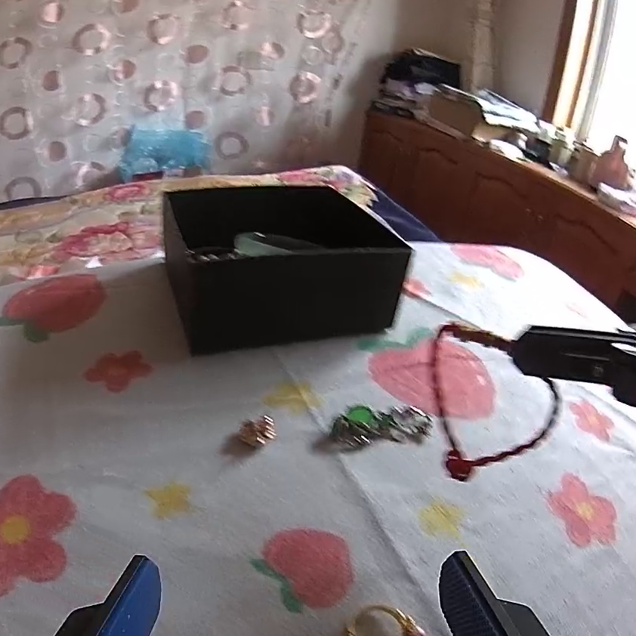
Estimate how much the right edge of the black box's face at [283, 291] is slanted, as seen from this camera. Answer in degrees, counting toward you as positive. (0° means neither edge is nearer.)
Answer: -21
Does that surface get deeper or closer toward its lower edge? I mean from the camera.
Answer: Deeper
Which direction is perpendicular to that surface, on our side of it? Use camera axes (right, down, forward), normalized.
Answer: x=0.37, y=0.53, z=-0.76
